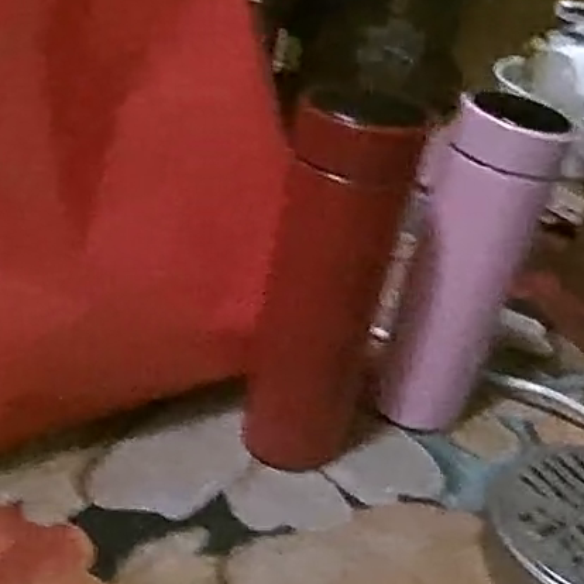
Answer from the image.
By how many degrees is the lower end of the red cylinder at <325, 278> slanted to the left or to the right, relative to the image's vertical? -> left by 11°
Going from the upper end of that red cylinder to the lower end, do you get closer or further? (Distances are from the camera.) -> further
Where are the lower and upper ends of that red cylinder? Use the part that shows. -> <292, 470> and <364, 90>
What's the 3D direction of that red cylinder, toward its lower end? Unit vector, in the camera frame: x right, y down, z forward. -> [-0.11, 0.84, 0.53]
